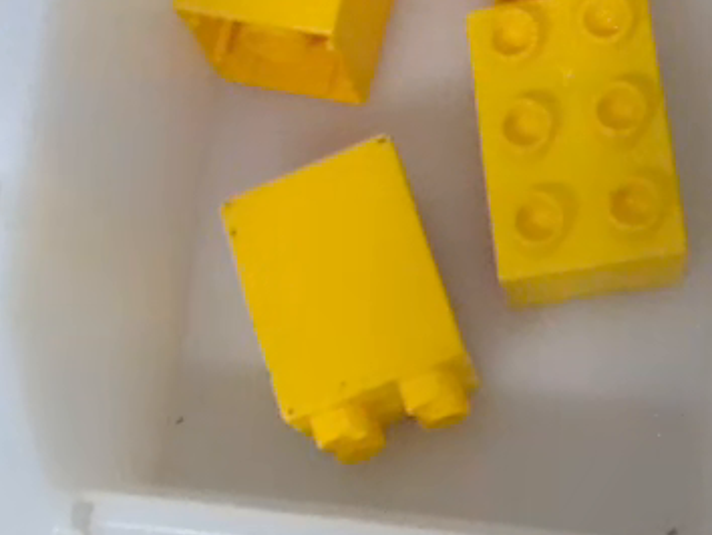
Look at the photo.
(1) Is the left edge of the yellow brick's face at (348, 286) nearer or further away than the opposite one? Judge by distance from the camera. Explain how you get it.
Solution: Normal (right, down, forward): x=-0.18, y=-0.24, z=-0.95
Result: Further away.
